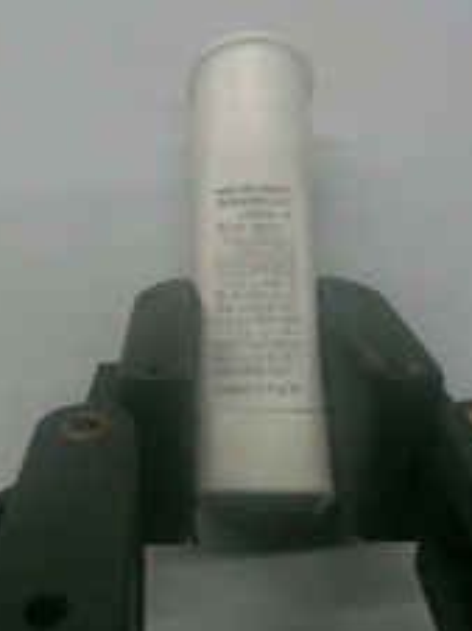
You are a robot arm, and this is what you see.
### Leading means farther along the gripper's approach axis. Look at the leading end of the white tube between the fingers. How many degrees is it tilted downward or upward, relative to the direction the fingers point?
Up by 54°

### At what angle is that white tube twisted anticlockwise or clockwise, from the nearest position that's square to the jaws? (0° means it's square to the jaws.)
Anticlockwise by 2°

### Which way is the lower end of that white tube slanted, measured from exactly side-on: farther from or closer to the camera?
Closer

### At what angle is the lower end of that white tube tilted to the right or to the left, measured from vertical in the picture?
Right by 3°

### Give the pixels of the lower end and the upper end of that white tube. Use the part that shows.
(x=268, y=518) and (x=245, y=34)

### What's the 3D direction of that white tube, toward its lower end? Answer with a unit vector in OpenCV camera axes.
[0.03, 0.94, -0.33]

